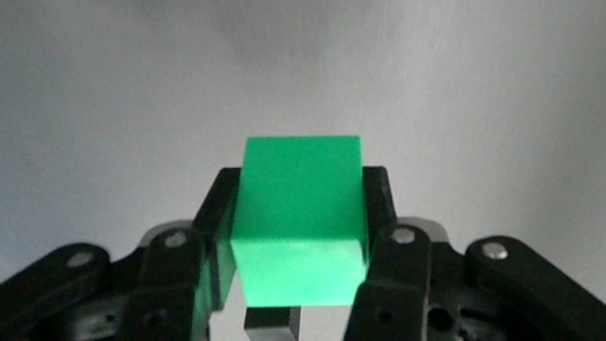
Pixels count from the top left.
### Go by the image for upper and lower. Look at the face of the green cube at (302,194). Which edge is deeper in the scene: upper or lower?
The upper edge

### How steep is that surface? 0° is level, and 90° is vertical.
88 deg

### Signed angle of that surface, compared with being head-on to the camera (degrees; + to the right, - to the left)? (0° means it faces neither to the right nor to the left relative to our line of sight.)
-6

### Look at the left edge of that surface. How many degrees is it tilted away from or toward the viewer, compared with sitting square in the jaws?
1 deg away from the viewer

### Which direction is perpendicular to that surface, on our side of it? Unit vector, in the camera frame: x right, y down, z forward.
x=-0.09, y=-0.61, z=-0.79

